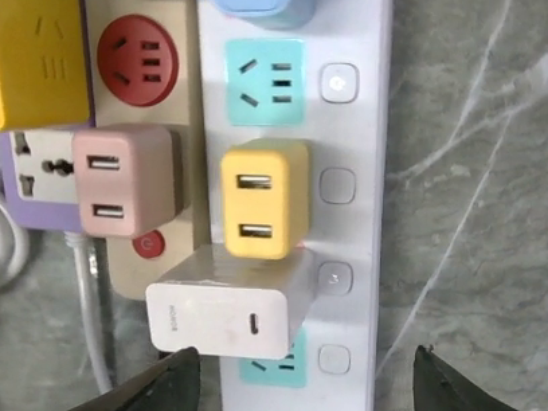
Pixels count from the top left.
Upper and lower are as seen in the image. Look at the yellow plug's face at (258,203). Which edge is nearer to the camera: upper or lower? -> The upper edge
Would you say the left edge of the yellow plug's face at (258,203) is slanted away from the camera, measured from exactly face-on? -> Yes
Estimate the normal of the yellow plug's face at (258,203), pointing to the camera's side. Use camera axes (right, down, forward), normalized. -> [-0.24, 0.17, -0.96]
